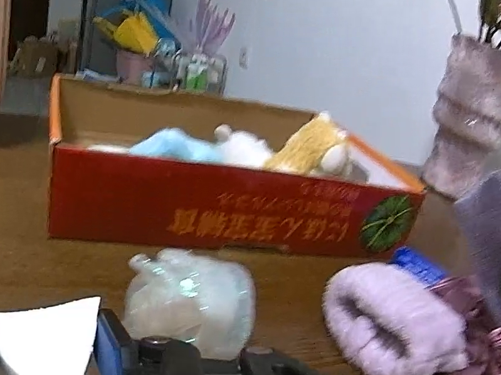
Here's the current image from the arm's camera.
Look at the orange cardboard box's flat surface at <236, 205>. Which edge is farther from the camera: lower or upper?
the lower edge
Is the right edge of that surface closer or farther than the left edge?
farther
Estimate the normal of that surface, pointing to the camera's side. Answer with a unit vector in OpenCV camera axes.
(0.34, 0.49, -0.81)
